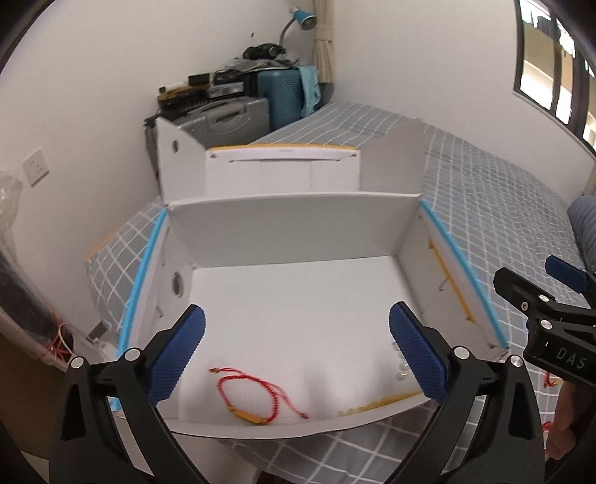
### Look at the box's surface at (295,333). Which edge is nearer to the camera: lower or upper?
Lower.

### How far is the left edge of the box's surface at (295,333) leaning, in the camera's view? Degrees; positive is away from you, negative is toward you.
-2

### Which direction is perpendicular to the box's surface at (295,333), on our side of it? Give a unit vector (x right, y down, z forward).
x=0.04, y=-0.68, z=-0.74

